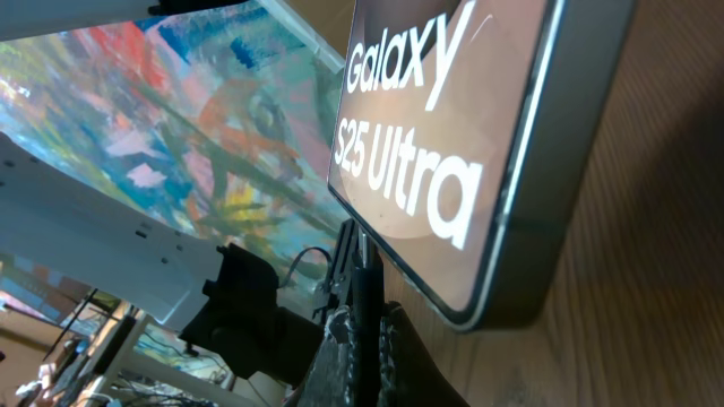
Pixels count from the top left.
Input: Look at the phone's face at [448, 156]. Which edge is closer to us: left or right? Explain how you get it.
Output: Normal (right, down, forward): (-0.95, -0.12, -0.30)
Result: right
